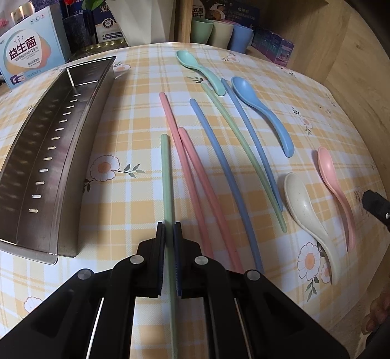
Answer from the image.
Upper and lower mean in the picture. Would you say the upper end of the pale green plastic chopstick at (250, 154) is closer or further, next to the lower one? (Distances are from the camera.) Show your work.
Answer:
Ends: upper (201, 83); lower (285, 232)
Axis, lower to upper (right, down, forward): (-0.32, -0.86, 0.40)
Result: Further.
